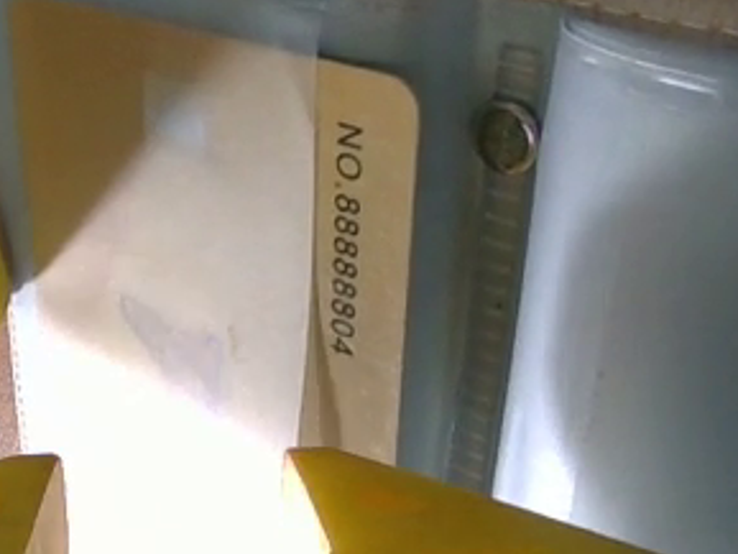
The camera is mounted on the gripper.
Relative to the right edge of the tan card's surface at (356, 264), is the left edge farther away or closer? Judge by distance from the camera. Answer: Farther away.
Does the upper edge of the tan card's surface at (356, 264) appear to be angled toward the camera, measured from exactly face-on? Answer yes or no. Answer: Yes.
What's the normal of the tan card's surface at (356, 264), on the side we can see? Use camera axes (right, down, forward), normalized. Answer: [-0.49, 0.44, -0.75]
